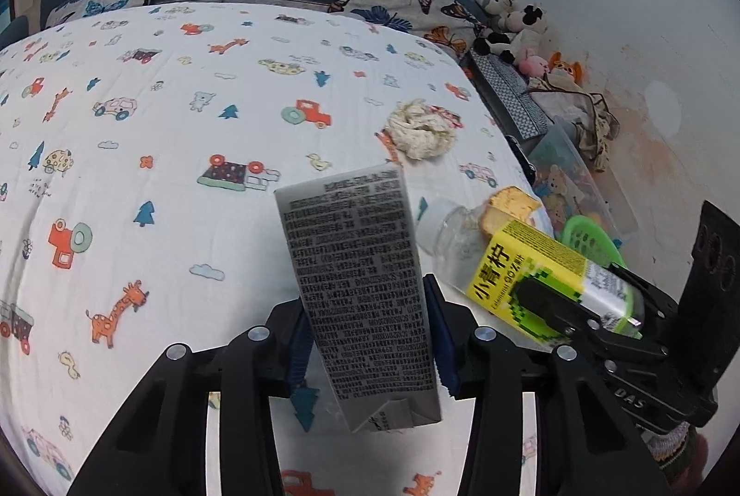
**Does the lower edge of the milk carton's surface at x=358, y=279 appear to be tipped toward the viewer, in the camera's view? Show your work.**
Normal (right, down, forward): x=-0.02, y=0.25, z=-0.97
Result: no

